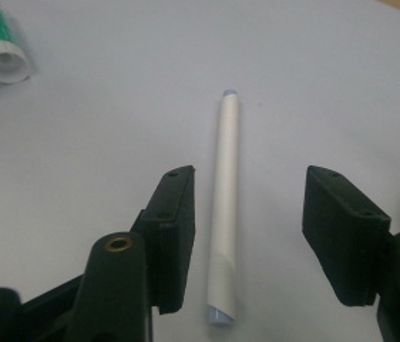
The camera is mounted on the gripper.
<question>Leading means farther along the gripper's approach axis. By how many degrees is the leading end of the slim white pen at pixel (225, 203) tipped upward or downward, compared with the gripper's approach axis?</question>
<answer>up by 37 degrees</answer>
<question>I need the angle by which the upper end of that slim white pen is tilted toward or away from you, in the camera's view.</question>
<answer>away by 34 degrees</answer>
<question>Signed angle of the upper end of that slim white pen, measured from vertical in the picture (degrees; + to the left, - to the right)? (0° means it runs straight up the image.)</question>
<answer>-3</answer>
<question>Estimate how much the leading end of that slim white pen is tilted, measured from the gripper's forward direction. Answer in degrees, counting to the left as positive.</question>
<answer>-4</answer>
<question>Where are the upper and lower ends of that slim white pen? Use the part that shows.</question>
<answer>(230, 90) and (218, 324)</answer>
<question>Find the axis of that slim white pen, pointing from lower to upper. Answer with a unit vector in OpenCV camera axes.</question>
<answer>(0.09, -0.81, 0.57)</answer>
